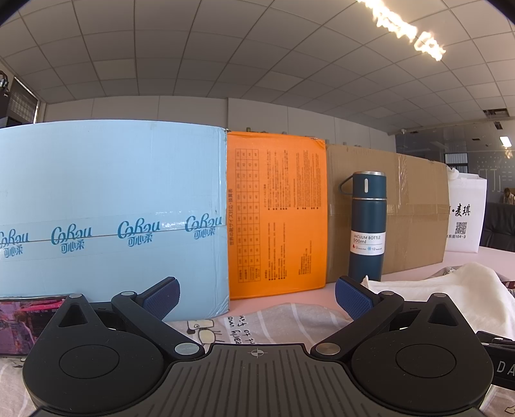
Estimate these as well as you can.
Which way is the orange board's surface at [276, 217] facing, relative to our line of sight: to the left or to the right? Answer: Right.
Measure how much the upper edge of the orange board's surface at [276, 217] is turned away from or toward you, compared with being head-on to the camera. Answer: Toward by 4 degrees.
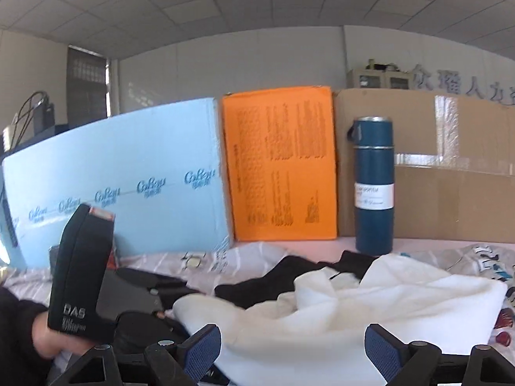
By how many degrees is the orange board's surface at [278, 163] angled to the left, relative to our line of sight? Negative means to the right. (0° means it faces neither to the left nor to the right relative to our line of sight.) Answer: 10
